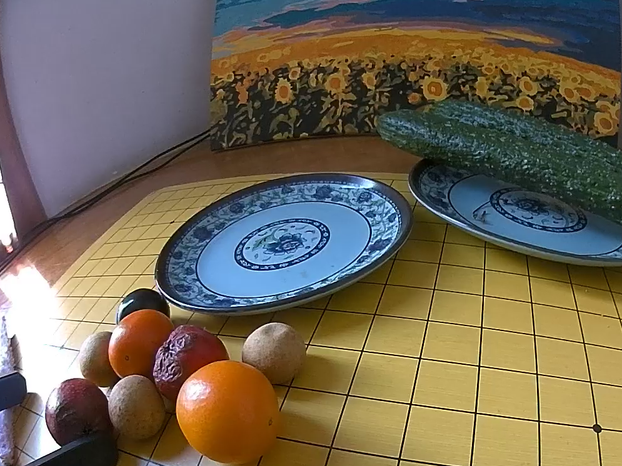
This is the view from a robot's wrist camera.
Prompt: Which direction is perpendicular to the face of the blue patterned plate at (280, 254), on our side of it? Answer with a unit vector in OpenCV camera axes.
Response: x=-0.16, y=-0.86, z=-0.48

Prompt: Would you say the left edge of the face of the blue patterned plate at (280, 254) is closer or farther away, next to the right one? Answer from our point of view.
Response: farther away

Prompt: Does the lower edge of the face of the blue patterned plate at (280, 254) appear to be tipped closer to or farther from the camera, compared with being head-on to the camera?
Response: closer

